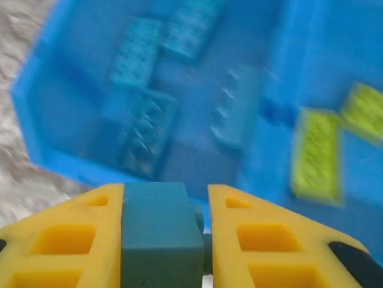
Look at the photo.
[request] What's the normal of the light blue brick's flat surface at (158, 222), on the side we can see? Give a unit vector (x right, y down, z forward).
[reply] [0.06, -0.88, -0.48]
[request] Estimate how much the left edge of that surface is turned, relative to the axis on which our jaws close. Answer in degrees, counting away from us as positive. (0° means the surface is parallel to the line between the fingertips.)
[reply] -2
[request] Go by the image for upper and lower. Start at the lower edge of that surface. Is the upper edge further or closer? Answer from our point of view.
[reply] further
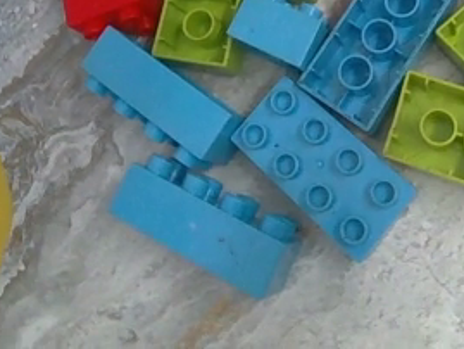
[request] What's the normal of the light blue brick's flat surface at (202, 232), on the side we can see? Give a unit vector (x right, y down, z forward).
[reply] [-0.31, -0.05, -0.95]
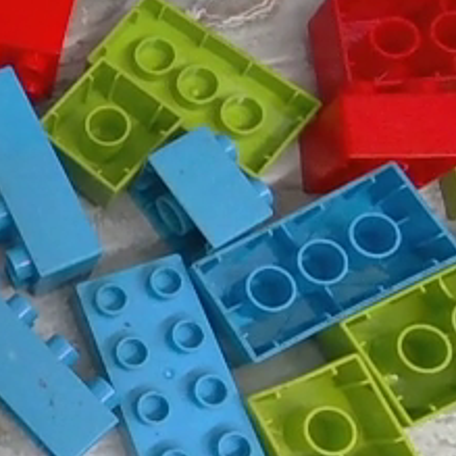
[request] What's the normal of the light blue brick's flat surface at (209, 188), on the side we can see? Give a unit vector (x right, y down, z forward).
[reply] [0.24, -0.28, -0.93]
